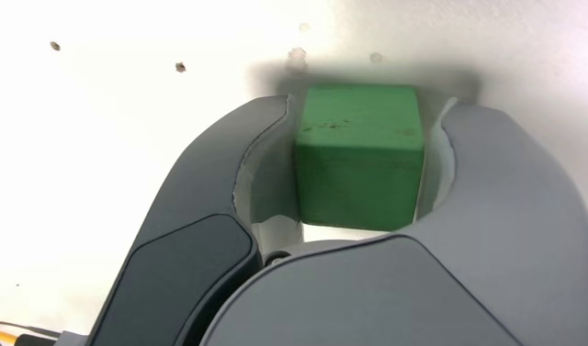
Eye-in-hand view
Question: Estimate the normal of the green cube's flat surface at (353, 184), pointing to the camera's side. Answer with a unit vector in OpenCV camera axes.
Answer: (-0.15, 0.57, -0.81)

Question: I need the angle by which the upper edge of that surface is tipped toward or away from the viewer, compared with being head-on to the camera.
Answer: 37 degrees toward the viewer.

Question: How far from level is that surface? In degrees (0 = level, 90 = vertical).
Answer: 8 degrees.

